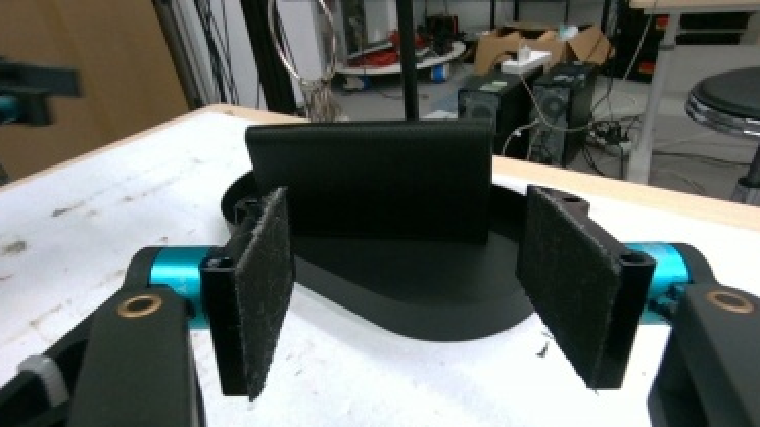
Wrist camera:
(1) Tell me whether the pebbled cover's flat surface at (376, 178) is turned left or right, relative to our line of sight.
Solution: Left.
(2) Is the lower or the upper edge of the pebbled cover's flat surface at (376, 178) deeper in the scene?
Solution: The lower edge.
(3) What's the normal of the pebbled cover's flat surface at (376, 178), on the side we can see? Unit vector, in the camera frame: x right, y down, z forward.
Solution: (-0.23, 0.48, -0.85)
